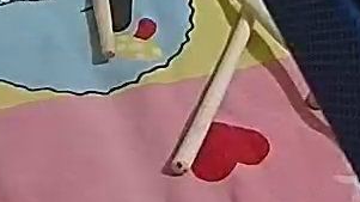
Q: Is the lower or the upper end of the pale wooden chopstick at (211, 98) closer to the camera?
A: Lower.
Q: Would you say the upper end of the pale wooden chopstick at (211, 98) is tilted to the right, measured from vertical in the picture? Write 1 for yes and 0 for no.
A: 1
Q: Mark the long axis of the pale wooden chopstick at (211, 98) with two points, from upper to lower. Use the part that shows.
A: (245, 20) and (173, 175)
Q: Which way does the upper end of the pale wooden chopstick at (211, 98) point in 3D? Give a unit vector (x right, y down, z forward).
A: [0.30, -0.64, 0.71]
